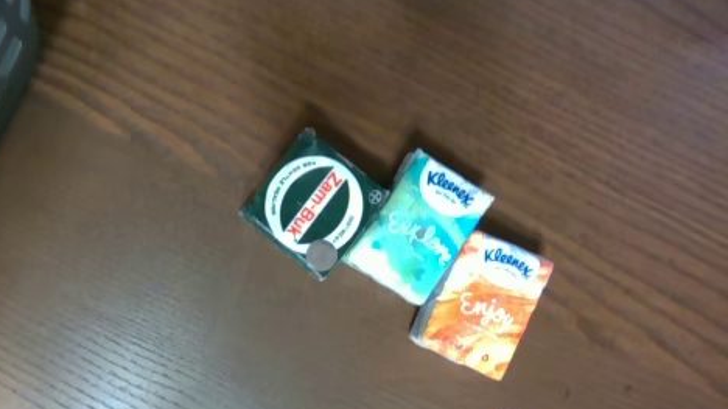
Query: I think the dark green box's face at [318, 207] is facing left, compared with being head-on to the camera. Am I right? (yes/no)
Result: No.
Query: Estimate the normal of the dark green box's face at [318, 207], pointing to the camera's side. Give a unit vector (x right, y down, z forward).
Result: x=0.23, y=-0.06, z=-0.97
